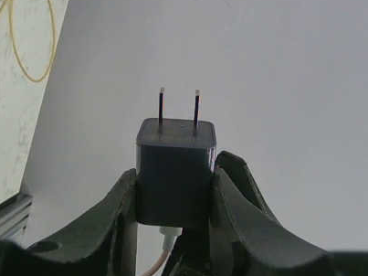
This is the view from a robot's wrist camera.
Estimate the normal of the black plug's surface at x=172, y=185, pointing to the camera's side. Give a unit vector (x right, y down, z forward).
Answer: x=0.02, y=0.36, z=-0.93
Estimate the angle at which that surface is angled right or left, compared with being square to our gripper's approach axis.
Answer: 0 degrees.
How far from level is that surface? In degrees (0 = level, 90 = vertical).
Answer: 82 degrees.
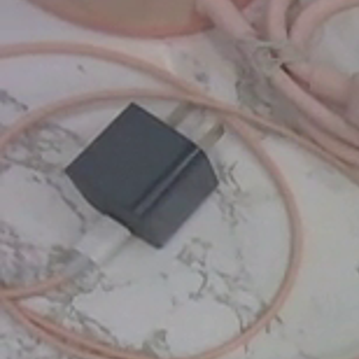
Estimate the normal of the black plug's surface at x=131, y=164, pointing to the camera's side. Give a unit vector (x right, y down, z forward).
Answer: x=-0.20, y=-0.44, z=-0.88
